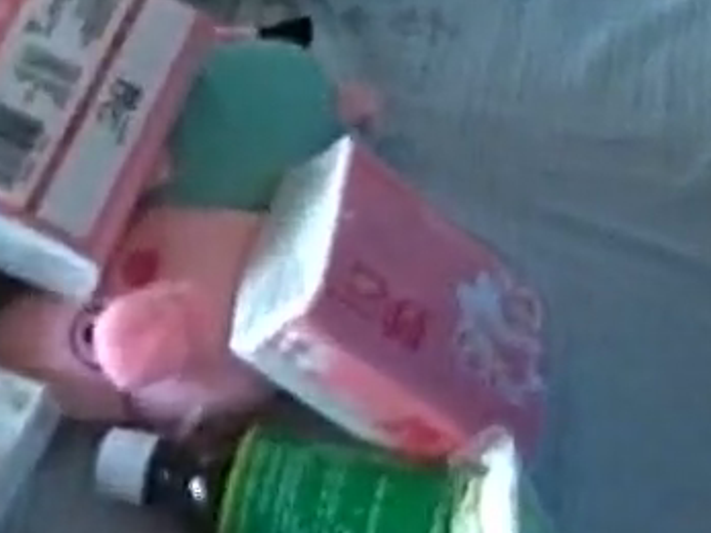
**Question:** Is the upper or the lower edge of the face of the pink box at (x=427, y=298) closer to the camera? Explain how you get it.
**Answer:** Normal (right, down, forward): (0.65, -0.39, -0.65)
Result: lower

